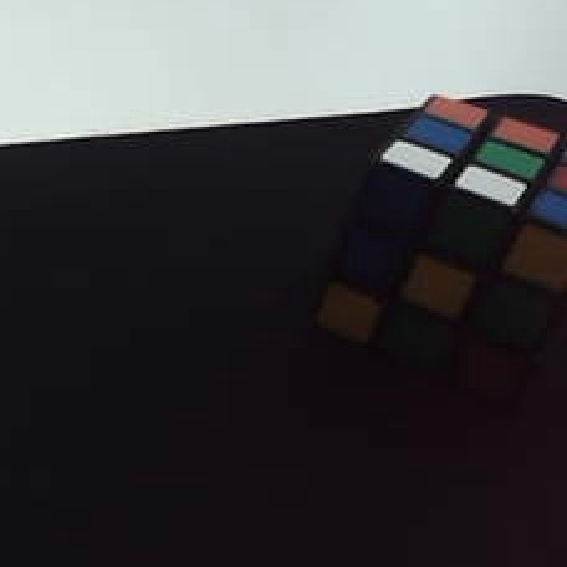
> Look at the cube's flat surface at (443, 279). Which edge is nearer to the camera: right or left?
the right edge
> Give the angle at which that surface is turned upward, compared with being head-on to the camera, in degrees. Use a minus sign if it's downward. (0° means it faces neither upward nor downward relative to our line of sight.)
-25
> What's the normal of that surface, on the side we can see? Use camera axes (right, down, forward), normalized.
x=-0.34, y=0.42, z=-0.84
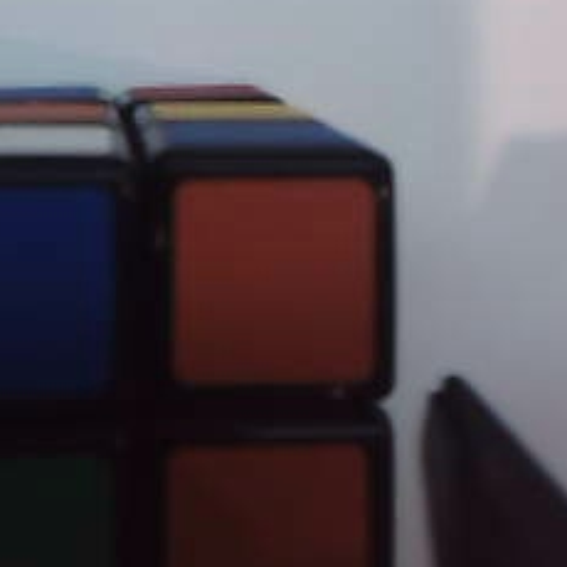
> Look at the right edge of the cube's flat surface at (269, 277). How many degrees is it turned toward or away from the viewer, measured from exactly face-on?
9 degrees away from the viewer
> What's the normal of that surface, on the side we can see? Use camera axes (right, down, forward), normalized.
x=0.17, y=0.23, z=-0.96
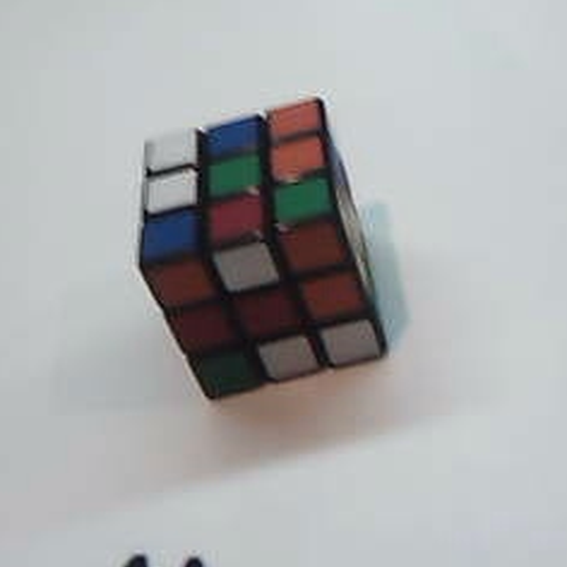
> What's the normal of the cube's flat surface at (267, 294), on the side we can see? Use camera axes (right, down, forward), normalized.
x=0.06, y=0.70, z=-0.71
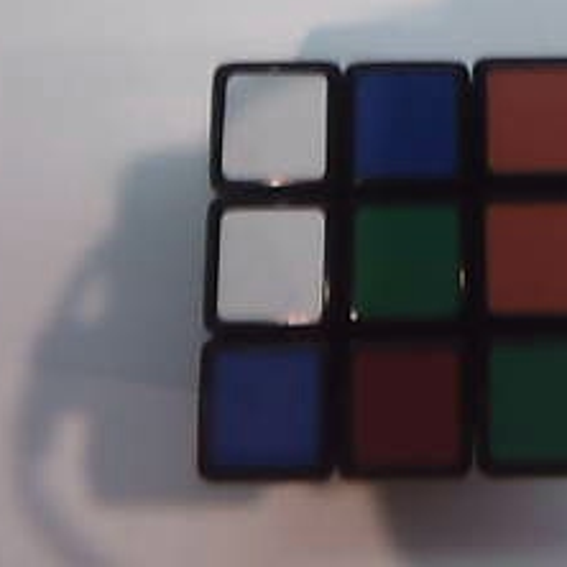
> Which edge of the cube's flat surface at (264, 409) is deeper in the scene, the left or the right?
the left edge
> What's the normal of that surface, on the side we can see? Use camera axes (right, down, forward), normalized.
x=-0.14, y=0.08, z=-0.99
